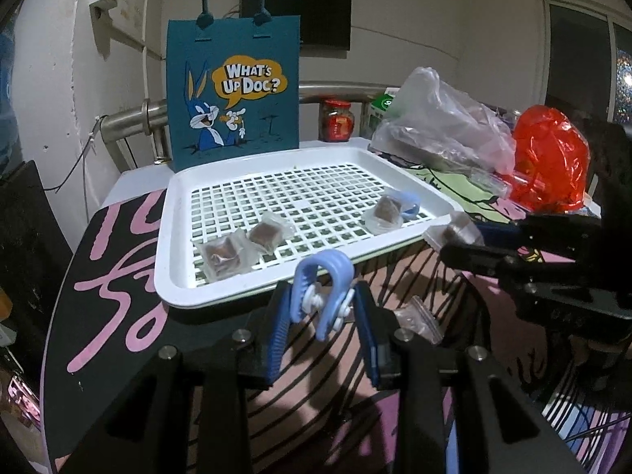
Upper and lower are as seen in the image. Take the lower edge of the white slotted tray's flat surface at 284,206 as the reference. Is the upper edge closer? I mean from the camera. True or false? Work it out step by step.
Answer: Normal (right, down, forward): (0.03, -0.79, -0.61)
Result: False.
